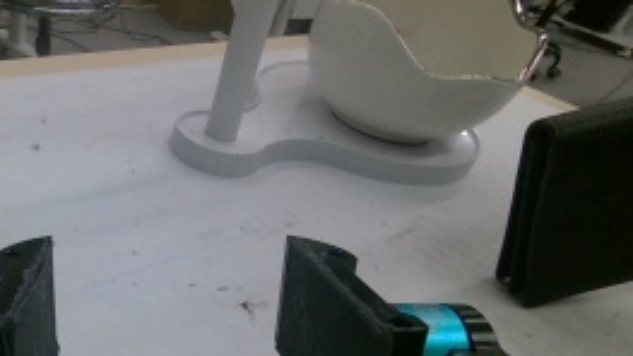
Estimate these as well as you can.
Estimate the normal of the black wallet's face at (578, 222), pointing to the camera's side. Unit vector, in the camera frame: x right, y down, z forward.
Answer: (0.36, 0.22, -0.91)
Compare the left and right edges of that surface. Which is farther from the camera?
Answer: The right edge
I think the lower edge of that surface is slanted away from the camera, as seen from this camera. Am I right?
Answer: Yes
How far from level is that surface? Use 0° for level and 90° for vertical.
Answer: 70°
